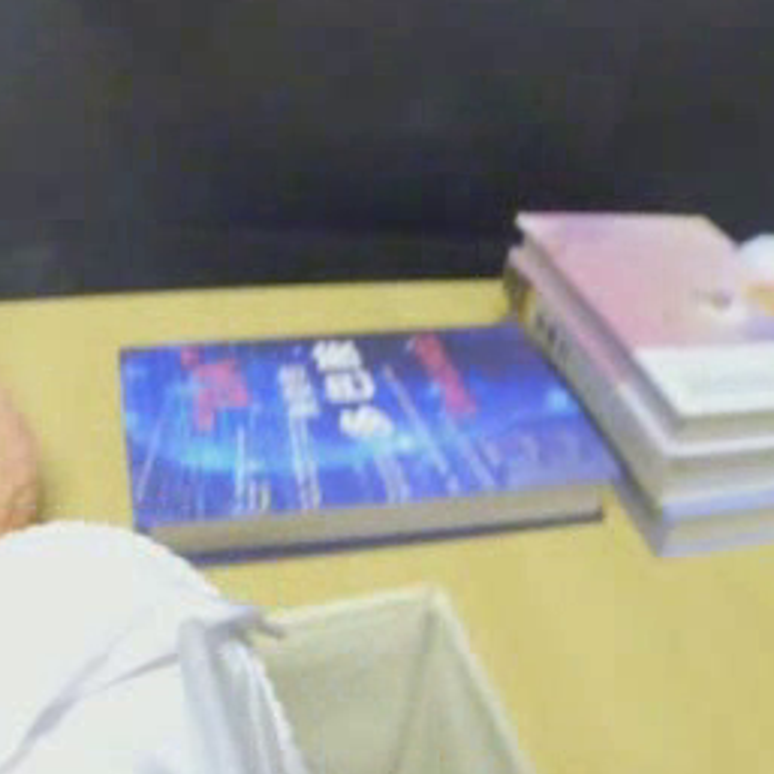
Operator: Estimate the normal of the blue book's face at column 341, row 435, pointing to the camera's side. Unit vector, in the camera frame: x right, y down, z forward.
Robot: (0.12, -0.81, -0.58)
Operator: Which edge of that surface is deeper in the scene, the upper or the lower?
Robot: The upper edge
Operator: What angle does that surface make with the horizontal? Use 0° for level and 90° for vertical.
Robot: 3 deg
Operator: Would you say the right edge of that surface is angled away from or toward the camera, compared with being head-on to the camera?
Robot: Away from the camera
